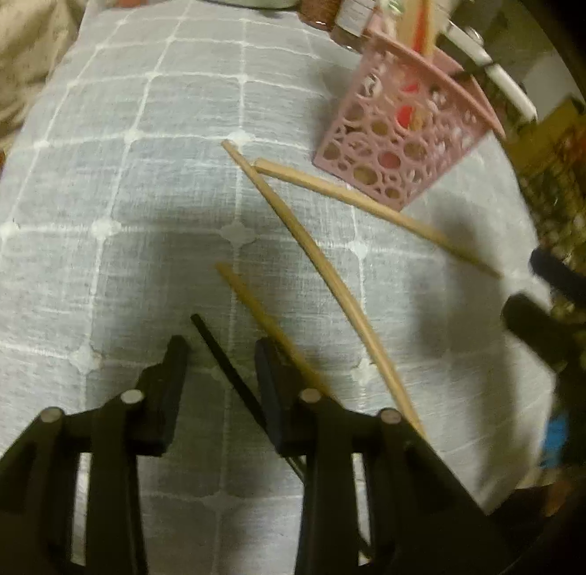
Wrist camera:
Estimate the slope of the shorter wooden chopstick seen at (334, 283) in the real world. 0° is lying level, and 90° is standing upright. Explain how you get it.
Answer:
Ends: upper (223, 141); lower (420, 439)
Axis, lower to upper (right, down, forward): x=-0.57, y=-0.82, z=0.02
Up: x=0.31, y=-0.21, z=-0.93
Result: 1°.
